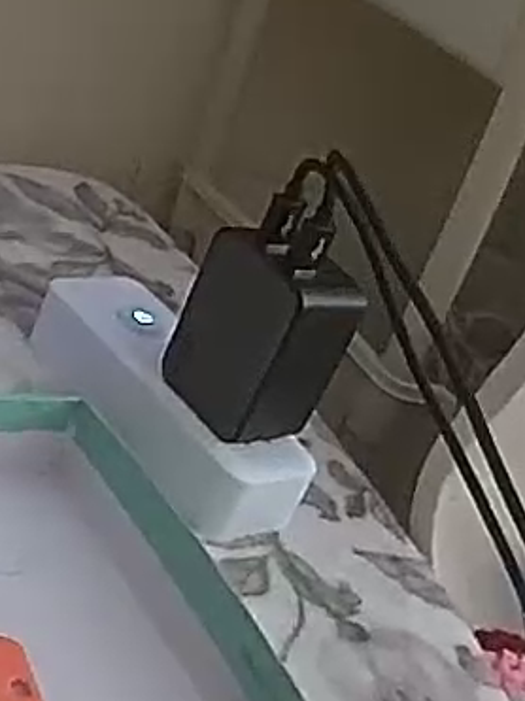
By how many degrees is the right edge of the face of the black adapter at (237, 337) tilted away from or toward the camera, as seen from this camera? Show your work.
Normal (right, down, forward): (-0.62, 0.10, -0.77)
Result: Toward the camera by 40 deg.
